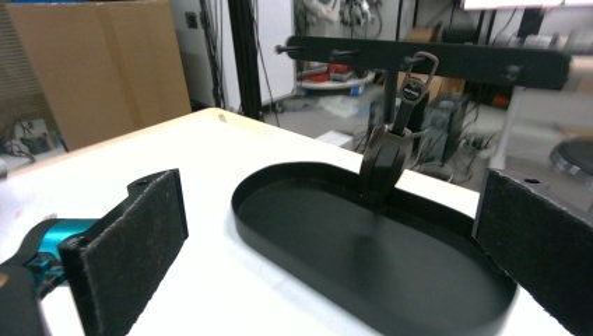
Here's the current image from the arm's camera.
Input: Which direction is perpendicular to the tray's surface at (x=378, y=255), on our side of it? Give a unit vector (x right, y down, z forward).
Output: (-0.05, -0.87, -0.49)
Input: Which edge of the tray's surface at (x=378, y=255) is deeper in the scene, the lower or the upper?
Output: Upper
